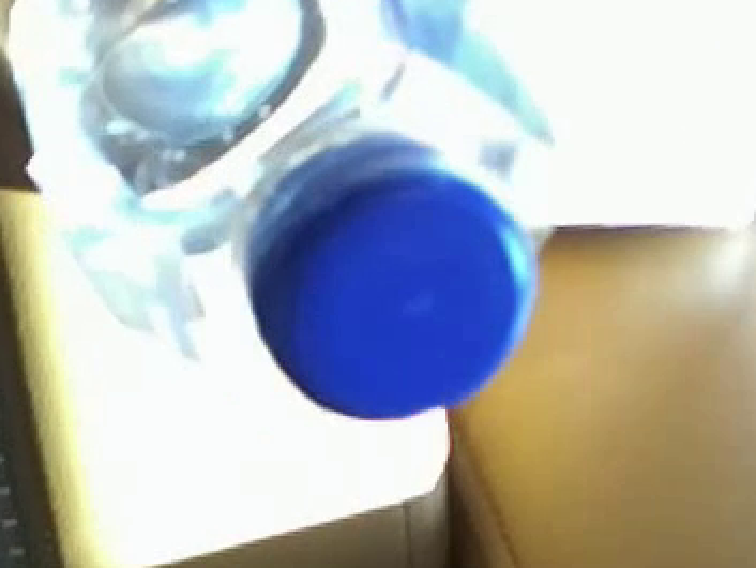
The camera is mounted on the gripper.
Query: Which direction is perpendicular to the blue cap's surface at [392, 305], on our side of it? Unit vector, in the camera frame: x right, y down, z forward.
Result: (0.24, 0.24, -0.94)
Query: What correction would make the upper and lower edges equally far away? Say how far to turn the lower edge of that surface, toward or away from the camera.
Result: turn it 15 degrees toward the camera
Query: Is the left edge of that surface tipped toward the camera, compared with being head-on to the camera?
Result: yes
